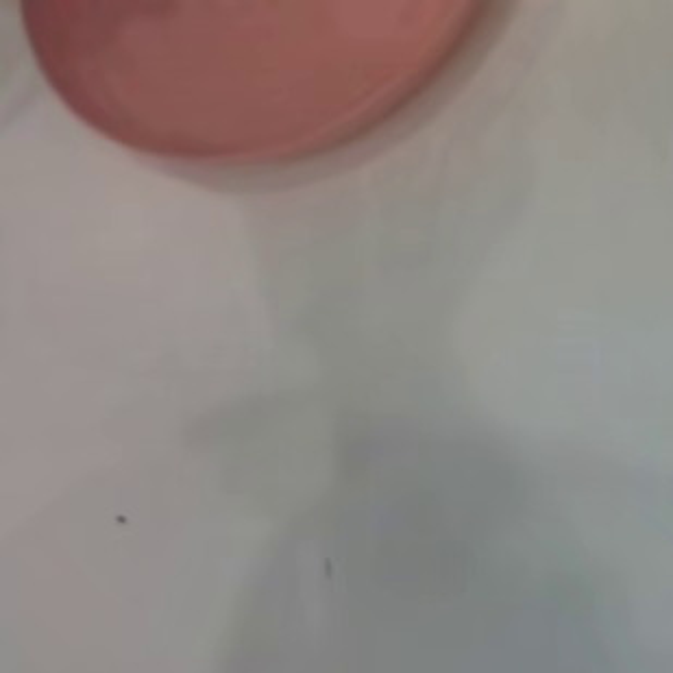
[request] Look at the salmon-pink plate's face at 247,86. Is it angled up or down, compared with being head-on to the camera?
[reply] up
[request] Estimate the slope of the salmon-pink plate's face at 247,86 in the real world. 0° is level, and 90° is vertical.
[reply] 2°
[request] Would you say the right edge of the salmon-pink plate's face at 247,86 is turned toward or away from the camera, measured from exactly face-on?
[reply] toward the camera
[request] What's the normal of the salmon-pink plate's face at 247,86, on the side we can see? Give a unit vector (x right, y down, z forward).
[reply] (-0.46, -0.37, -0.81)
